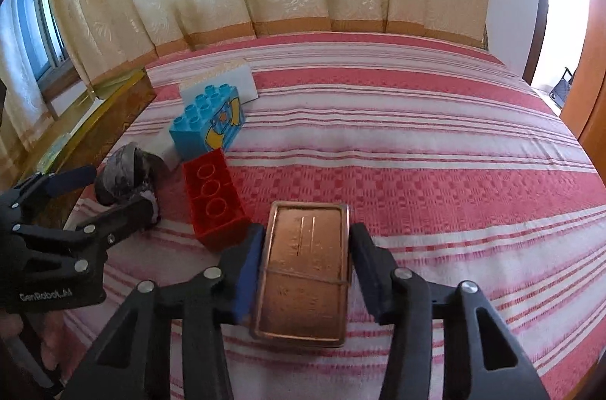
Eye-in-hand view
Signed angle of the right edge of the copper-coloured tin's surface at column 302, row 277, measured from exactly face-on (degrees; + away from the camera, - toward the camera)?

-4

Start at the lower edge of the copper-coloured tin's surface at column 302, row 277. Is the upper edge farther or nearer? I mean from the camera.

farther

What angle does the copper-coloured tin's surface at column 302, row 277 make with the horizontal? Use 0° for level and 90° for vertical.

3°

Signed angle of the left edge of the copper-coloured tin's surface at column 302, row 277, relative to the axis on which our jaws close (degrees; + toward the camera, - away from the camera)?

-3

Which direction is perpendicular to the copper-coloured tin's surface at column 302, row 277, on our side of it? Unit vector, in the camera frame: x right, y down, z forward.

[-0.06, -0.53, -0.85]

